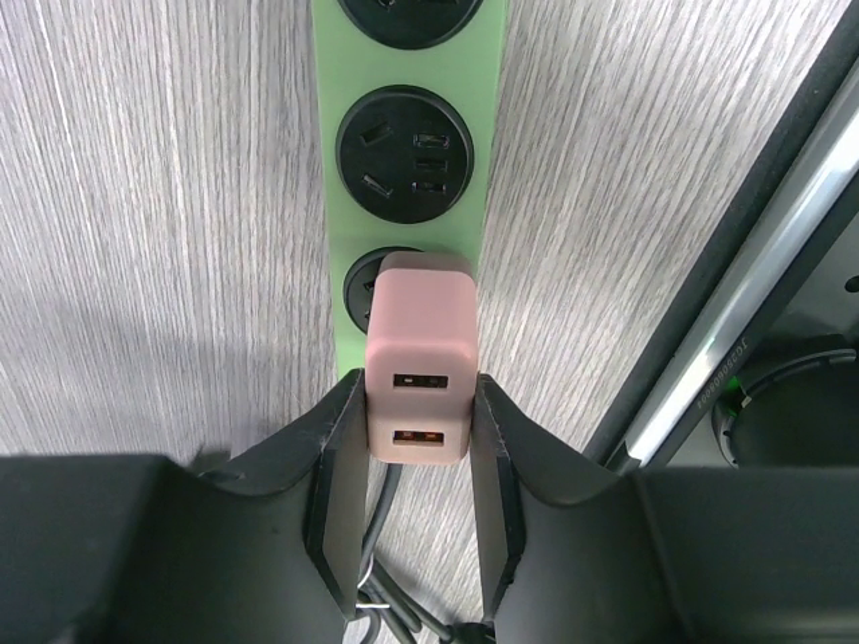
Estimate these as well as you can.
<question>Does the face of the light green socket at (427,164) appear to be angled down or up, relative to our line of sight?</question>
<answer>Down</answer>
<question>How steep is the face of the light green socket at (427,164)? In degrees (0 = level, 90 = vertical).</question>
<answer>5 degrees</answer>
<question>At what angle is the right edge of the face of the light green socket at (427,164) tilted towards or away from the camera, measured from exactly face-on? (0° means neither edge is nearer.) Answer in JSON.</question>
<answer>{"direction": "towards", "degrees": 7}</answer>
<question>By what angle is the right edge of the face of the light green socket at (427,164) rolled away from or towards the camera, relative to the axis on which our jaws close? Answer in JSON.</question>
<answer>{"direction": "towards", "degrees": 6}</answer>
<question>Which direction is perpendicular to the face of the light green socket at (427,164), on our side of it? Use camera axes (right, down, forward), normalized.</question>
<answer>(-0.11, 0.52, -0.84)</answer>
